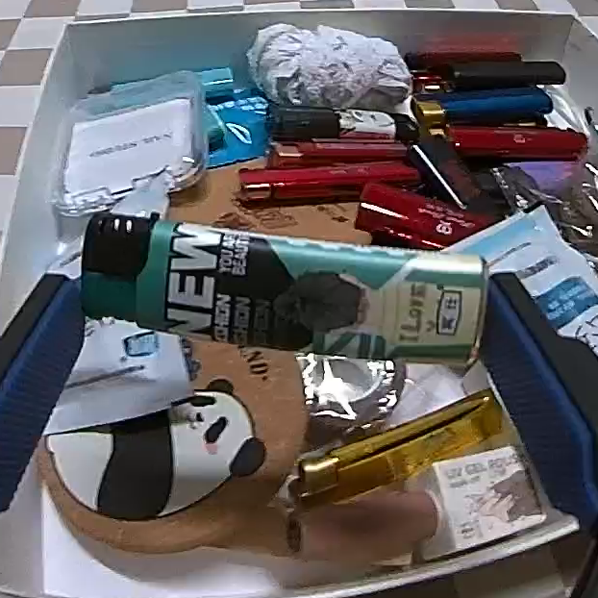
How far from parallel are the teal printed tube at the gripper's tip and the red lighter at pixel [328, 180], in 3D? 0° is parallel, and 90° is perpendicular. 23 deg
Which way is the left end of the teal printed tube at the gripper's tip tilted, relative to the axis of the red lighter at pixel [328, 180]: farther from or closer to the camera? farther from the camera
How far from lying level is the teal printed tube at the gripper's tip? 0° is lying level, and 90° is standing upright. 2 deg
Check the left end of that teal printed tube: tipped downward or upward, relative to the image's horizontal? upward
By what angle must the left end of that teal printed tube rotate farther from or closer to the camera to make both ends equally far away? turn it closer to the camera by 4 deg
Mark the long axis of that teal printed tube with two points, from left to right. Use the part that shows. [81, 258] and [483, 317]
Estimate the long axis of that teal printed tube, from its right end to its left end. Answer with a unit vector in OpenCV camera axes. (-0.99, -0.15, 0.02)
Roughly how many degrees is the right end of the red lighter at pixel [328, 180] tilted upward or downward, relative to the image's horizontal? upward by 7 deg
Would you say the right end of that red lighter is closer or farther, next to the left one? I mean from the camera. farther
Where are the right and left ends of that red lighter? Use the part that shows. [419, 169] and [237, 191]
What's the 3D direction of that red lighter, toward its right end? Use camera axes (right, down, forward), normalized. (0.96, -0.15, 0.24)
